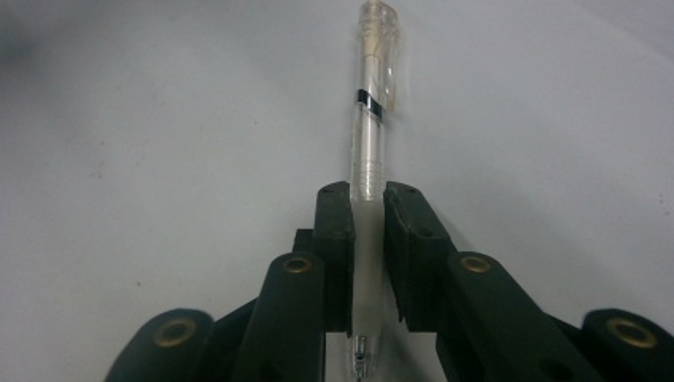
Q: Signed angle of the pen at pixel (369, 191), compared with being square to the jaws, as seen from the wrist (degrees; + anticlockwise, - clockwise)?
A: -5
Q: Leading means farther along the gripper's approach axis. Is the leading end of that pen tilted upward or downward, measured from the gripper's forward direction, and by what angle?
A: 52° up
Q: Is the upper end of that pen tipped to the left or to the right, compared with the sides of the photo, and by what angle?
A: 2° right
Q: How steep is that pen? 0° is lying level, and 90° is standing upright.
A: 1°
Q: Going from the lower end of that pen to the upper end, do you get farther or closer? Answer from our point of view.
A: farther
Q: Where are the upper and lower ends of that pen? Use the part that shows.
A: (377, 0) and (361, 381)
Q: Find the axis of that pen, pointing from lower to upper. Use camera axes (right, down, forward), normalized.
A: (0.07, -0.94, 0.34)
